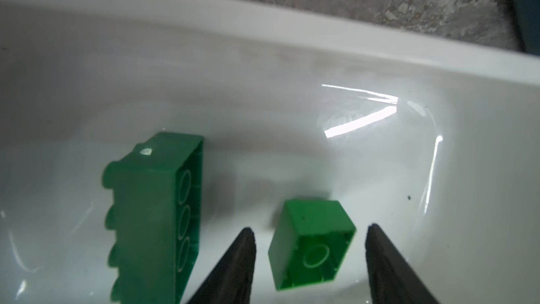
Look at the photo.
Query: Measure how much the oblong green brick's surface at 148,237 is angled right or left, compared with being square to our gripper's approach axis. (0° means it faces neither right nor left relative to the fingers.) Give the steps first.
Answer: Normal (right, down, forward): [-0.02, 0.39, -0.92]
Fingers: [0.14, -0.59, 0.80]
Result: 8 degrees right
